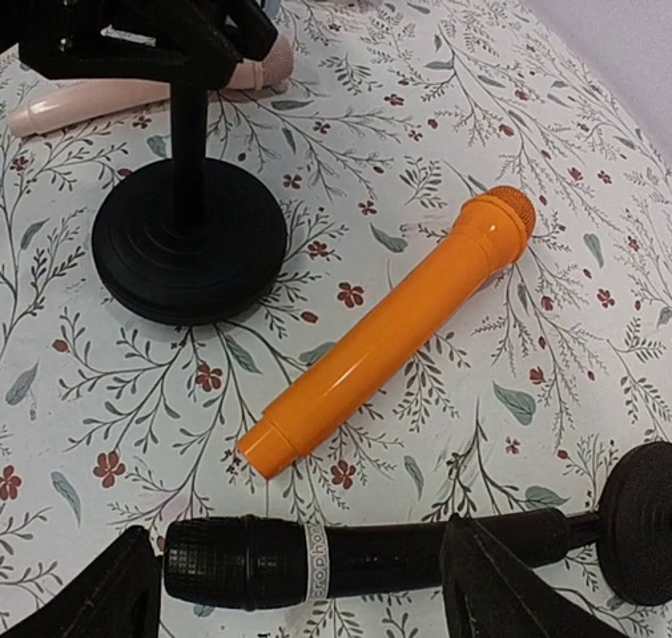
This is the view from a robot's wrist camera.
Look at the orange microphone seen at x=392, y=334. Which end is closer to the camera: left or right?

the left end

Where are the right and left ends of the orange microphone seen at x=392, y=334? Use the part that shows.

x=525, y=196 and x=253, y=465

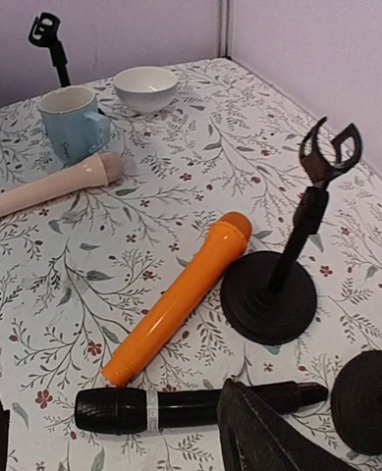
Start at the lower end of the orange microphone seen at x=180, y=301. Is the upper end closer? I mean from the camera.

no

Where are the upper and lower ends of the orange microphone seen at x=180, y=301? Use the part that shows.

x=243, y=215 and x=111, y=382

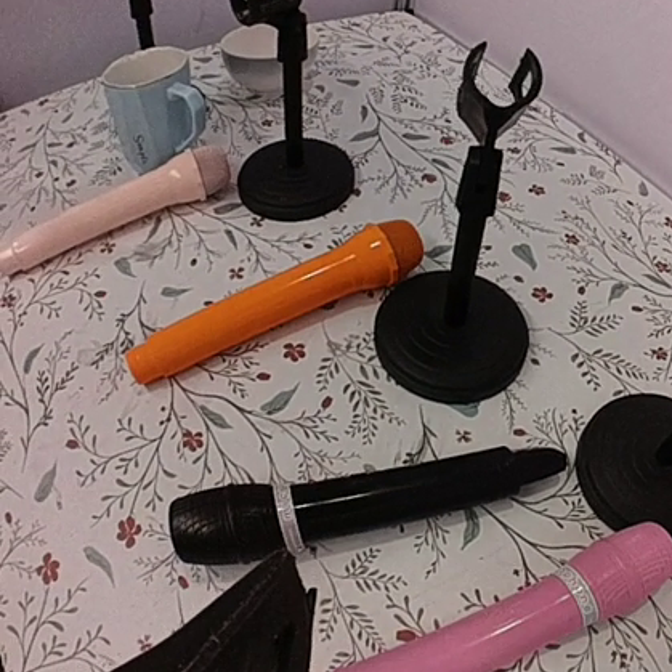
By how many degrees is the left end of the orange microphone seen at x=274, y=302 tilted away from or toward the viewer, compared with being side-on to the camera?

toward the viewer by 6°

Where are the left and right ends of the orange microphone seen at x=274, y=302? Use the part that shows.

x=130, y=372 and x=420, y=237

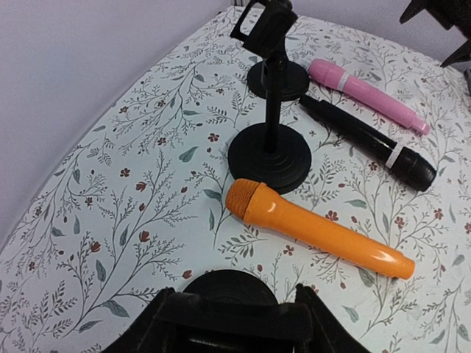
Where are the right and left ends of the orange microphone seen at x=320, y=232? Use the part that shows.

x=413, y=272 and x=229, y=190

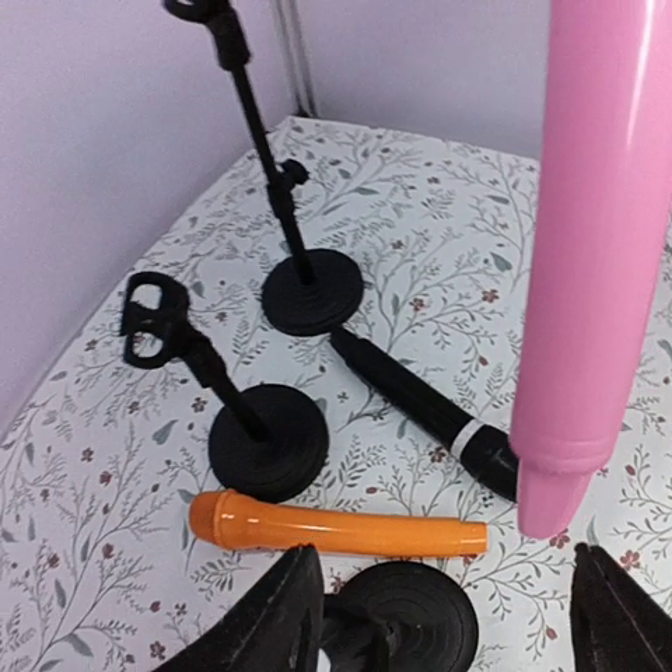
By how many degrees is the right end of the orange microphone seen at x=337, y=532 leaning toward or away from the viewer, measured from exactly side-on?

toward the viewer by 10°

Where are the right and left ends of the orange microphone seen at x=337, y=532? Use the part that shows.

x=486, y=539 and x=189, y=512

